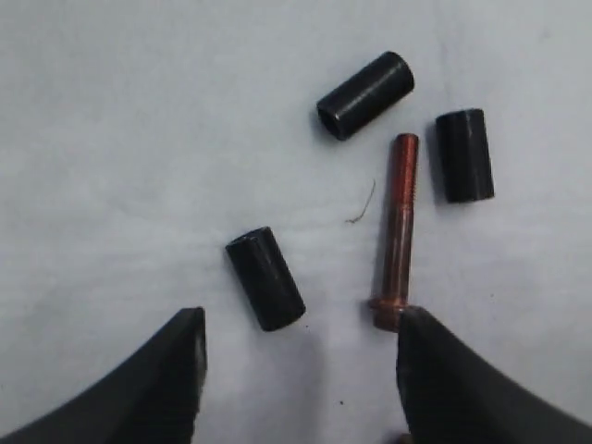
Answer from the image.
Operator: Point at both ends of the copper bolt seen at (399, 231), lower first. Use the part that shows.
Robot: (391, 331) and (407, 134)
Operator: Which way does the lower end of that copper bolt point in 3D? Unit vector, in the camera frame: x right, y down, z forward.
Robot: [-0.09, 1.00, 0.00]
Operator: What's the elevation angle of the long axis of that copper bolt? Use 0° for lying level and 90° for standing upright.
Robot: 4°.
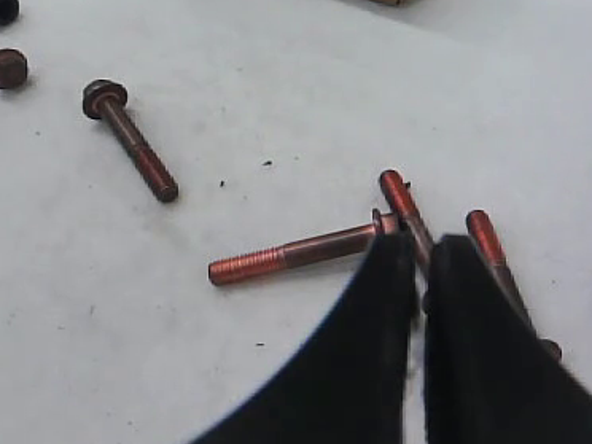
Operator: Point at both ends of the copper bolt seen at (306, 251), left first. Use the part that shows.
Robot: (208, 276) and (398, 227)
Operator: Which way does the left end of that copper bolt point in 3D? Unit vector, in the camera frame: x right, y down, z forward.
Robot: [-0.97, 0.23, 0.08]
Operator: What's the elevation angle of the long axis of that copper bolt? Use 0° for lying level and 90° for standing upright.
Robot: 3°.
